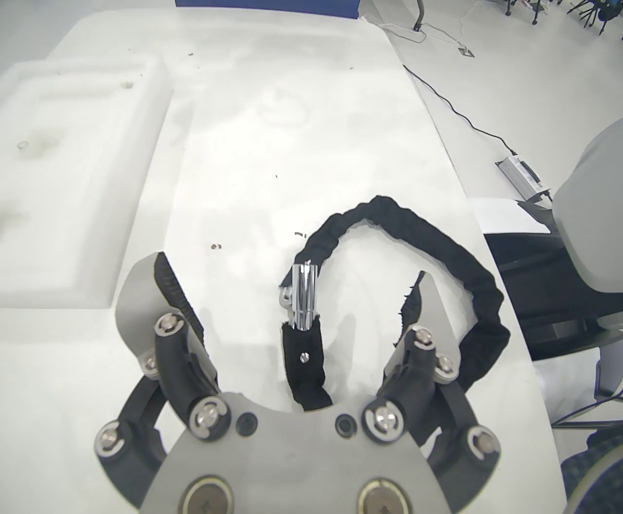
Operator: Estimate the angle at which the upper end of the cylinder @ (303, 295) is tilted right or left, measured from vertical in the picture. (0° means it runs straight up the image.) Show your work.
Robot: Ends: upper (304, 260); lower (302, 330)
Result: 1° right.
